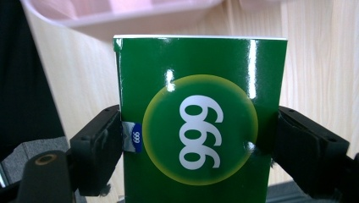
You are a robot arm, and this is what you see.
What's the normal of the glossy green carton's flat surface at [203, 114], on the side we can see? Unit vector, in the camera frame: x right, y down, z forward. [-0.03, 0.19, -0.98]
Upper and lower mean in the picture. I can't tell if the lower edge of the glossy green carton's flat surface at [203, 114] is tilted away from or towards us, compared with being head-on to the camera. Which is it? away from us
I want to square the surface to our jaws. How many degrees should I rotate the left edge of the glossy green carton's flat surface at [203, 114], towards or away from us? turn it 2° towards us
